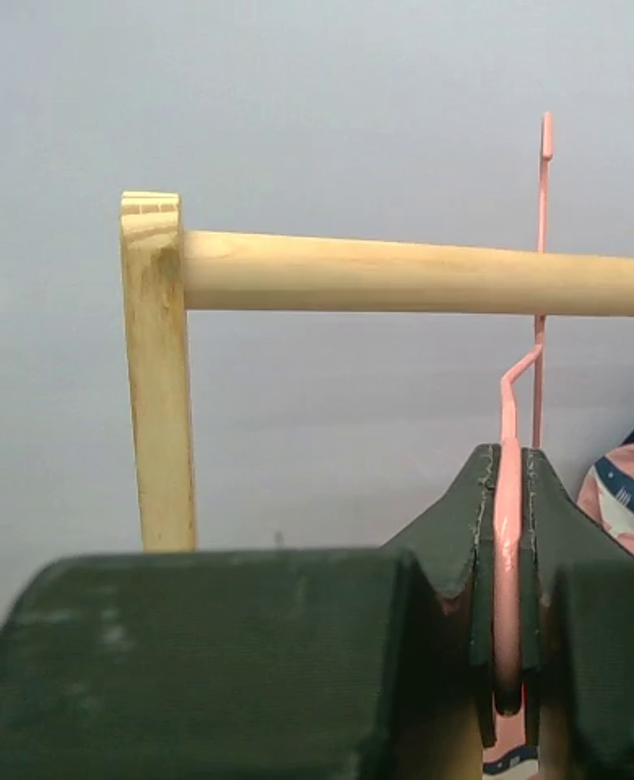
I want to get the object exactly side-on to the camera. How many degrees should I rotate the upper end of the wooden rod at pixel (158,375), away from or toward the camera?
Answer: turn it away from the camera by 17 degrees
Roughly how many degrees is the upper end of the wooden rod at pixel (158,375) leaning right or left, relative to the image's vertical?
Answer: left by 4 degrees
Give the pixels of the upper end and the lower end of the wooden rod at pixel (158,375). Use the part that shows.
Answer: (147,193) and (170,552)
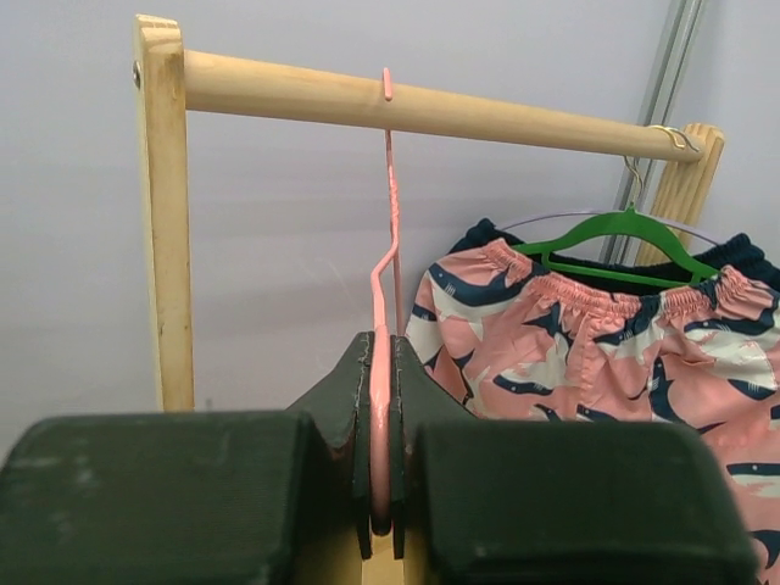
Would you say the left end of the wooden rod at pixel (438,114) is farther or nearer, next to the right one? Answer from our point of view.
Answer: nearer
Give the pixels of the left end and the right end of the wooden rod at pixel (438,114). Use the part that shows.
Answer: (184,80) and (703,151)
